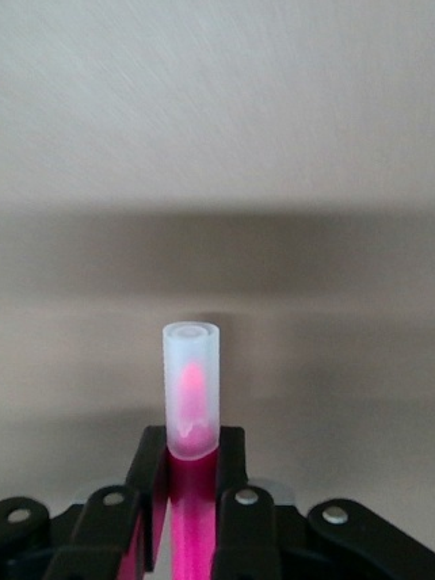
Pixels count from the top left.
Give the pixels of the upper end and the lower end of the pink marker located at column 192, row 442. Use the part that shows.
column 192, row 323 and column 192, row 579
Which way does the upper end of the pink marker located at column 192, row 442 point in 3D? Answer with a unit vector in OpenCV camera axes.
[0.01, -0.99, -0.15]
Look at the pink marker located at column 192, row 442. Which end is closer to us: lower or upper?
Upper
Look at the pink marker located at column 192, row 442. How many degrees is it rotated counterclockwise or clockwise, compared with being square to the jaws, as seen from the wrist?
Clockwise by 2 degrees
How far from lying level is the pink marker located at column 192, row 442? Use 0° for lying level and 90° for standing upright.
10 degrees
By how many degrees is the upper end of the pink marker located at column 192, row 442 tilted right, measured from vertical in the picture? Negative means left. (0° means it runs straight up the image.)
0
